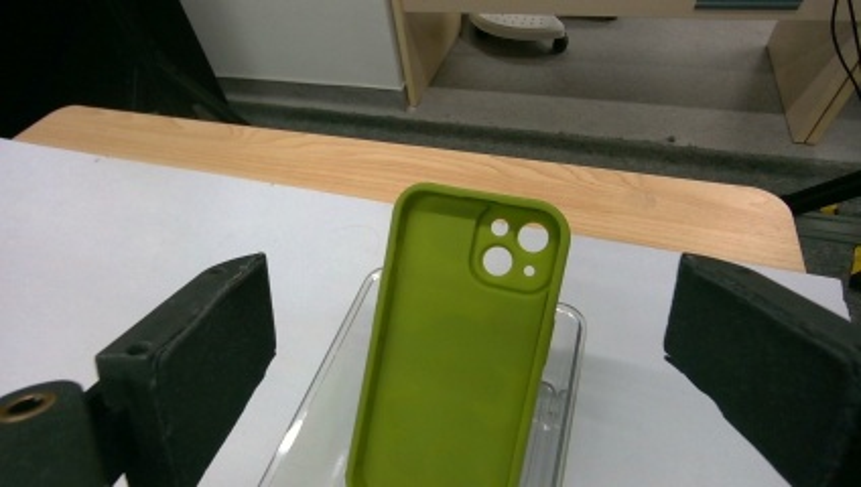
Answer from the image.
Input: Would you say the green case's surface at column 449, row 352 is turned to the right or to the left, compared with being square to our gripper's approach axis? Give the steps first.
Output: Normal (right, down, forward): x=-0.25, y=-0.03, z=-0.97
Fingers: x=-0.01, y=-0.31, z=0.95
Result: Left.
